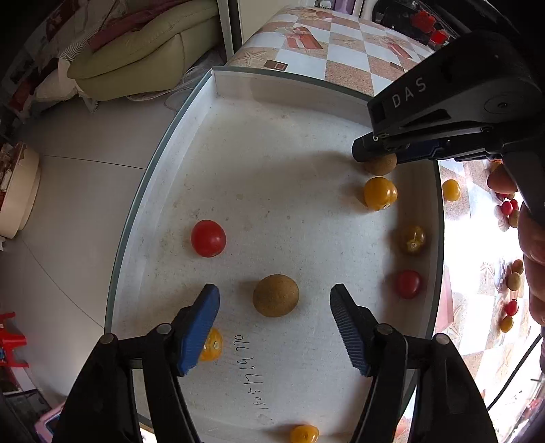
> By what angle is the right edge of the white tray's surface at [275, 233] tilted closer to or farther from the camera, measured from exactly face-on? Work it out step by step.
Normal (right, down, forward): (0.02, -0.28, -0.96)
Result: farther by 2 degrees
